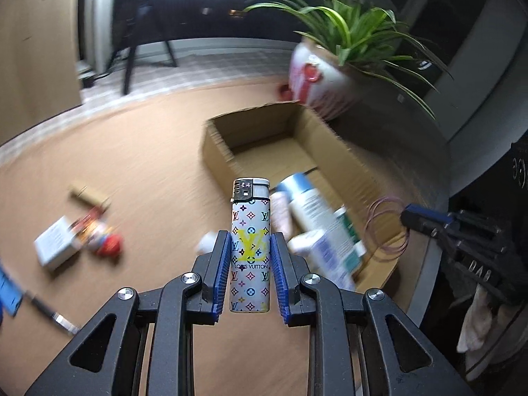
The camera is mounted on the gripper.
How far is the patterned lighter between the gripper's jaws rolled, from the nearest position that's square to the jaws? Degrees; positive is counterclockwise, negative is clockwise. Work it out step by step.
Ends: upper (251,178); lower (249,312)
Axis, lower to upper (right, down, forward): [-0.01, -0.93, 0.36]
Fingers: [-0.07, -0.34, 0.94]
Result: -1
